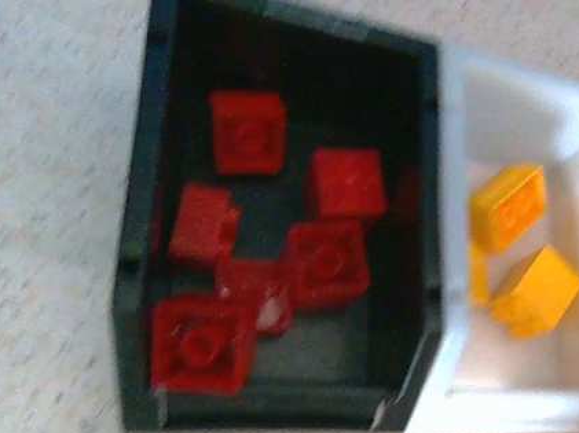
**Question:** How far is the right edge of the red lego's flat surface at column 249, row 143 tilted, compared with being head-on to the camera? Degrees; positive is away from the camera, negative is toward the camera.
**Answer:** 5

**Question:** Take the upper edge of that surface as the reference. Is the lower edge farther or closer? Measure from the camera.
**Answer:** farther

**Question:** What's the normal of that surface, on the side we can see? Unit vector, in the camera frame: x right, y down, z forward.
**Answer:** (0.15, 0.46, -0.87)

